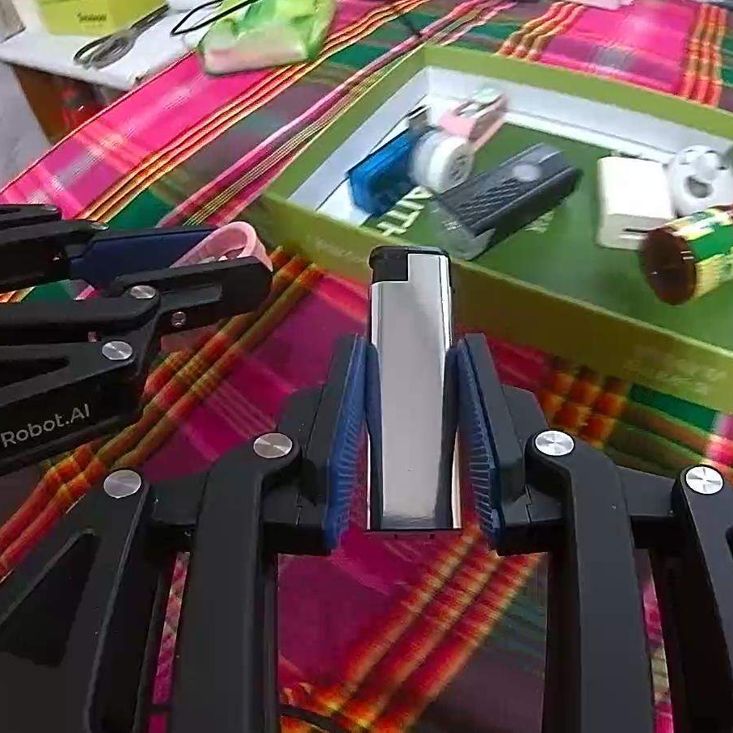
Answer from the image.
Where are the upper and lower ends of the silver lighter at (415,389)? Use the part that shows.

(412,245) and (417,532)

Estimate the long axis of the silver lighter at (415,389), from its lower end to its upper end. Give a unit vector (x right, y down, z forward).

x=0.03, y=-0.93, z=0.35

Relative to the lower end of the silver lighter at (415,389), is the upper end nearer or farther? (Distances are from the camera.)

Farther.

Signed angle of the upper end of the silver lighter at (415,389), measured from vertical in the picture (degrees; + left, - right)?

1

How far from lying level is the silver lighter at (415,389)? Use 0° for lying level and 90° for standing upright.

8°.

